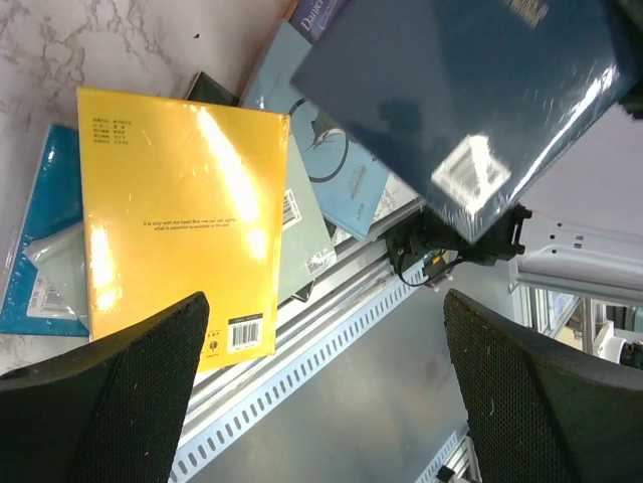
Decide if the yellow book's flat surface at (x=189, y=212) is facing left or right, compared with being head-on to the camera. Right.
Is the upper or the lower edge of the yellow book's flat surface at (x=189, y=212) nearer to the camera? The upper edge.
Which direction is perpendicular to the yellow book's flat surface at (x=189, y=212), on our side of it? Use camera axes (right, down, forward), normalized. [0.56, 0.24, -0.79]
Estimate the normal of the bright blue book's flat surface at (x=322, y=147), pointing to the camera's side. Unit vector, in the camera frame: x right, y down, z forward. [0.64, 0.13, -0.76]
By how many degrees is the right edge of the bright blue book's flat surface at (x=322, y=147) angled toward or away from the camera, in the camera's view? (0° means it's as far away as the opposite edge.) 40° away from the camera.
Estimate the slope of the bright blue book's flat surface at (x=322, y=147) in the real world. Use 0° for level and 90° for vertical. 2°.
